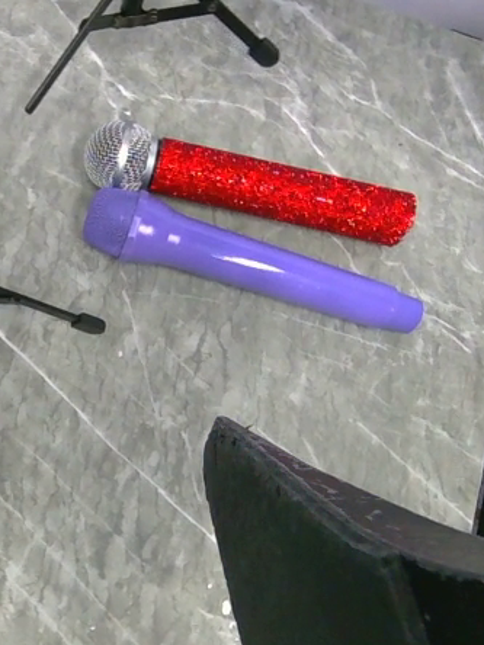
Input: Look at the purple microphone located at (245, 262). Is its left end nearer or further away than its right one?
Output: nearer
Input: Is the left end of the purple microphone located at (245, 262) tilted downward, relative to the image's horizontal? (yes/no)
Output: no
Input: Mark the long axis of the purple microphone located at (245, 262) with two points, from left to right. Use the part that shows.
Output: (88, 211) and (420, 320)
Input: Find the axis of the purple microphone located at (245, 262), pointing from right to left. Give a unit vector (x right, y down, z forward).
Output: x=-0.90, y=-0.31, z=-0.29
